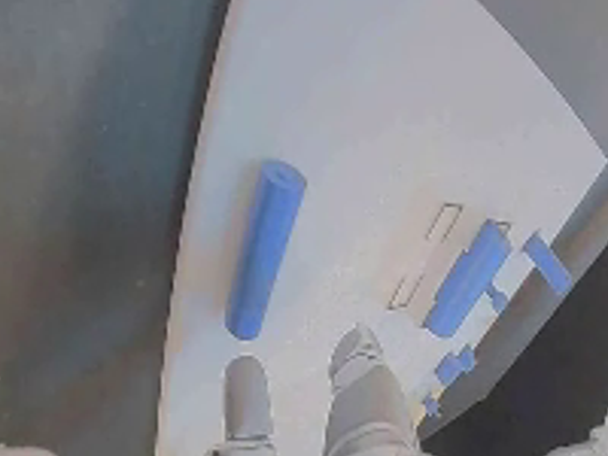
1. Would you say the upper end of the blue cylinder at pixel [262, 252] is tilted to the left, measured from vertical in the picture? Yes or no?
no
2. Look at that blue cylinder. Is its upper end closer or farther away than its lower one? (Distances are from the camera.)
closer
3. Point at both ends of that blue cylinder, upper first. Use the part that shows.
[287, 163] and [240, 339]
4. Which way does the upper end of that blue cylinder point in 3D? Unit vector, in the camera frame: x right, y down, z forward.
(0.33, -0.83, -0.45)
